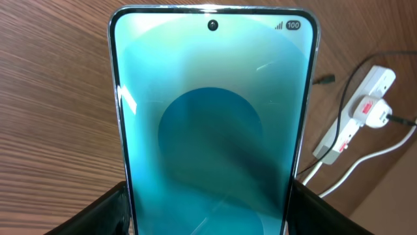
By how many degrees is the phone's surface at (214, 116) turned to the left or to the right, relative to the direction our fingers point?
1° left
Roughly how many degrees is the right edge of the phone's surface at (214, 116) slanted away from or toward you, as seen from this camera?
0°
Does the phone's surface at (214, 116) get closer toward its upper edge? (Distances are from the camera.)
yes
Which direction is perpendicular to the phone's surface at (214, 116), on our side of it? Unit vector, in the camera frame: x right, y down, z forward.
(-0.02, 0.32, -0.95)
